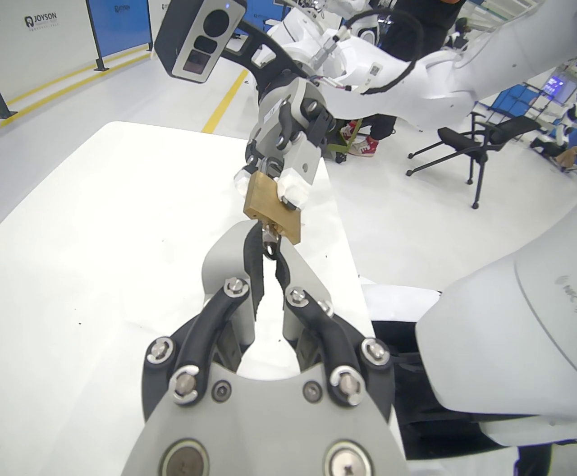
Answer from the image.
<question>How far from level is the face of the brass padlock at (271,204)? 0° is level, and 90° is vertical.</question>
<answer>29 degrees</answer>
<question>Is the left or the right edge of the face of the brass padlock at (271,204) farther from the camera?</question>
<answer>right</answer>
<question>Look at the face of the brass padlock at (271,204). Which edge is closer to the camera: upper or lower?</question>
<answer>lower</answer>
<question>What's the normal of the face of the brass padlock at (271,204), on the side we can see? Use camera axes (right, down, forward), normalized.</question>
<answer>(0.61, -0.31, -0.73)</answer>
